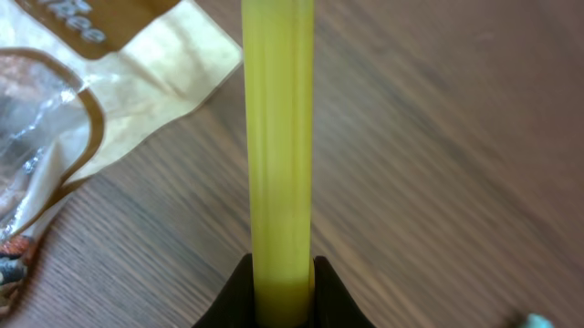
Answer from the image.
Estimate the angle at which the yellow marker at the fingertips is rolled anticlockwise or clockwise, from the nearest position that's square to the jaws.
0 degrees
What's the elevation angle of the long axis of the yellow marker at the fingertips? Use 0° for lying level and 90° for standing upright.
6 degrees
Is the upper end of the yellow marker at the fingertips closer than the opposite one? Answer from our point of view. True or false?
True
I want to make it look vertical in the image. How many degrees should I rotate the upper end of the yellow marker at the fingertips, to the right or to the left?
0 degrees
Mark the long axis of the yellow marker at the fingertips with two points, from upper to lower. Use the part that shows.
[279, 0] and [281, 326]
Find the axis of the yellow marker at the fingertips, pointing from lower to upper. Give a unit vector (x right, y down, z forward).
x=0.00, y=-0.98, z=-0.22
